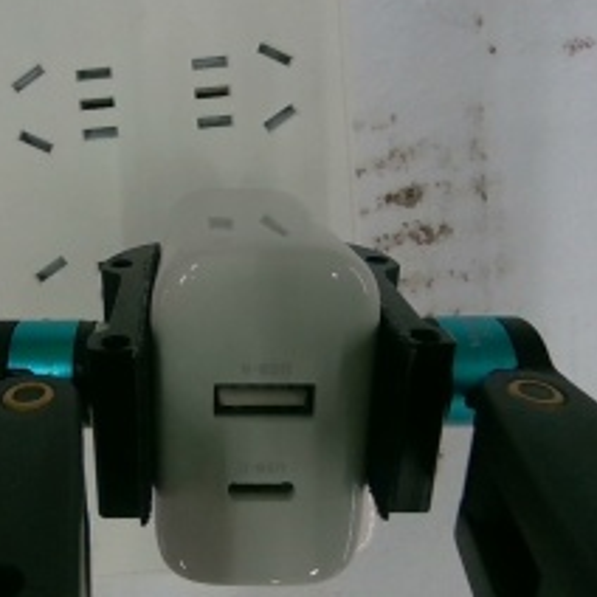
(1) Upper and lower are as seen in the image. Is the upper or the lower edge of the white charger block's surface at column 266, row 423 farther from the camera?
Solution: the lower edge
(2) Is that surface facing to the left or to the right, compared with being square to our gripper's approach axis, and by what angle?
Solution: 0°
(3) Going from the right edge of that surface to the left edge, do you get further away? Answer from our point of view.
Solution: no
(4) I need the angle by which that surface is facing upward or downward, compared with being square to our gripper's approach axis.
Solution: 4° upward
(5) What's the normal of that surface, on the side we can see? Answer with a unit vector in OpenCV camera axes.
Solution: [0.20, 0.29, -0.94]
